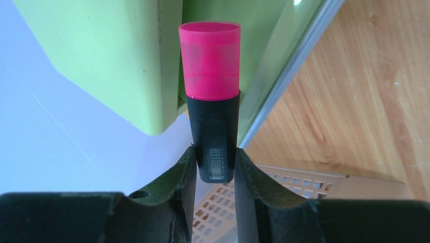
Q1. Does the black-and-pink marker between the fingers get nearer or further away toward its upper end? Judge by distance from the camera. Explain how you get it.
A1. Ends: upper column 209, row 21; lower column 218, row 182
Axis, lower to upper (right, down, forward): x=-0.04, y=-0.78, z=-0.62
Result: Nearer.

